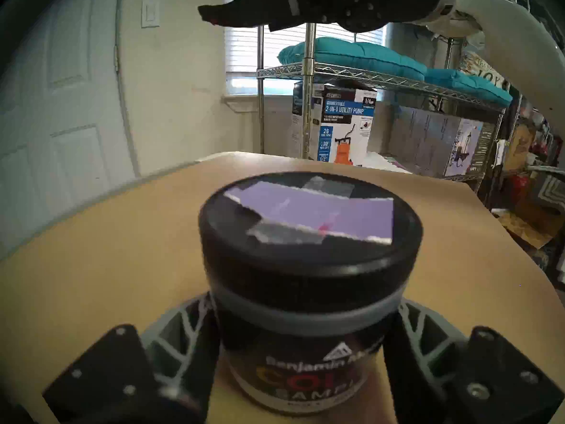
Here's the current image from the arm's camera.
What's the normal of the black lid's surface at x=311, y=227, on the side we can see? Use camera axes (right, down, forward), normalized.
x=0.02, y=-0.87, z=-0.50
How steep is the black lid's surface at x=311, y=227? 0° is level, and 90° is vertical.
3°
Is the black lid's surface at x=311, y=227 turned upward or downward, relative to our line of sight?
upward
